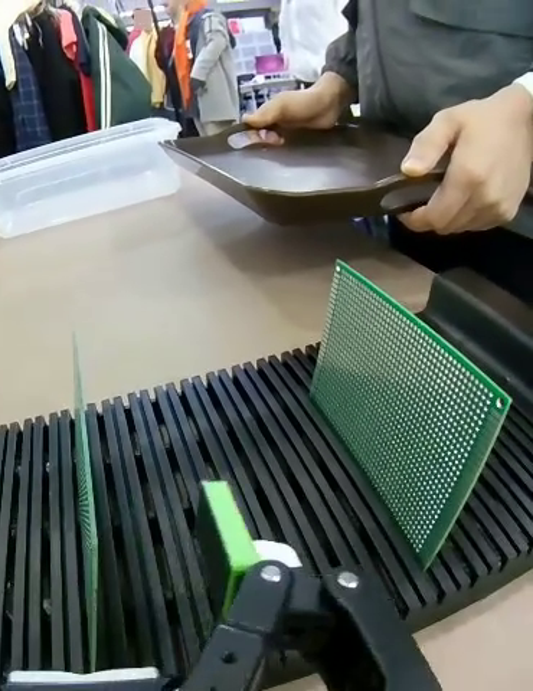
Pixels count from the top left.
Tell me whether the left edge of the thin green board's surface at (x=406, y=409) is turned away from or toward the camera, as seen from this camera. Away.
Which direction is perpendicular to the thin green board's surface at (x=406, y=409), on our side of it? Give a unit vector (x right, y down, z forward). (-0.92, 0.03, -0.39)
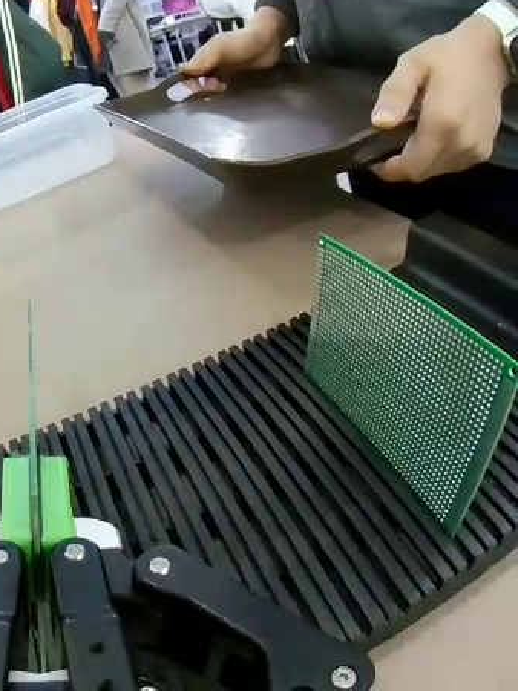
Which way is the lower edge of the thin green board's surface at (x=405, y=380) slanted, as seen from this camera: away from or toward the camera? Away.
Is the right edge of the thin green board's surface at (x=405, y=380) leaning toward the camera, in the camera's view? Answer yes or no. Yes.
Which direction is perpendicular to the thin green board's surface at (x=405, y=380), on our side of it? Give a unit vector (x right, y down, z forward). (-0.88, 0.18, -0.44)
